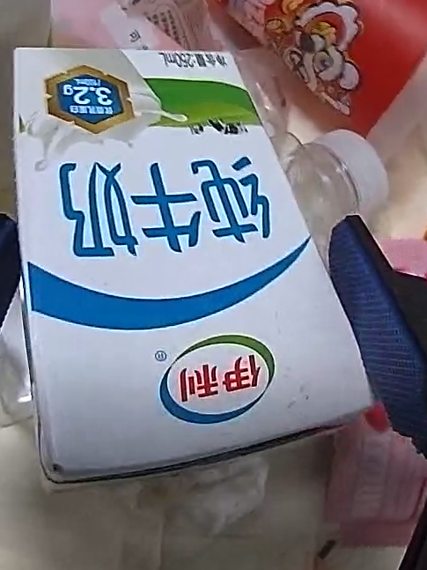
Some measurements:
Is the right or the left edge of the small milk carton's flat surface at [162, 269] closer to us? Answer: the left edge
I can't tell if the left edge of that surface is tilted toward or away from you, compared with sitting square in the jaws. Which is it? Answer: toward me
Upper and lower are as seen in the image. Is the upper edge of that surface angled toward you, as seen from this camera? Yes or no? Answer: no
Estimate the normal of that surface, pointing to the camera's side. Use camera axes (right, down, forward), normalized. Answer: x=0.24, y=-0.43, z=-0.87
